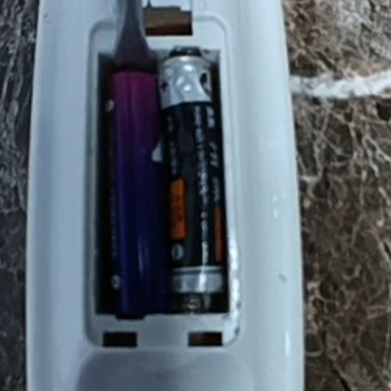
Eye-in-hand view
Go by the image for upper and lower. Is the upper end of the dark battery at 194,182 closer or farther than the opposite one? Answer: Farther
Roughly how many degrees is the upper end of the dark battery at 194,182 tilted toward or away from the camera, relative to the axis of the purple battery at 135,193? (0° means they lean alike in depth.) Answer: 0°
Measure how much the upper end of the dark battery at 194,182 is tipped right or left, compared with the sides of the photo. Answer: 4° left
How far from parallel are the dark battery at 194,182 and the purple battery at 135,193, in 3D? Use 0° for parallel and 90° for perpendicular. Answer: 0°
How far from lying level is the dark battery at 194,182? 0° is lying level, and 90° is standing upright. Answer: 12°
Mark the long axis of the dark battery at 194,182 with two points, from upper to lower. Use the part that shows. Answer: 184,51 and 202,313
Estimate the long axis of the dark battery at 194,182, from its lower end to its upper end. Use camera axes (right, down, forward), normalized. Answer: (-0.07, -0.99, 0.16)
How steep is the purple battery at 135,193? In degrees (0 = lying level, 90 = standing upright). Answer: 12°
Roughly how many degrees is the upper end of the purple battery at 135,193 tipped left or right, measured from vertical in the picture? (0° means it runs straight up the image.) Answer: 2° left
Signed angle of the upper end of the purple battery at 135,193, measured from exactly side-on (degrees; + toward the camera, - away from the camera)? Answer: -10
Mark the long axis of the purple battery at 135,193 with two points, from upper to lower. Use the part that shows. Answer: 131,70 and 141,317
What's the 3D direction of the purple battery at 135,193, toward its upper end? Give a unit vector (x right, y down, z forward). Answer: (-0.06, -0.99, 0.16)
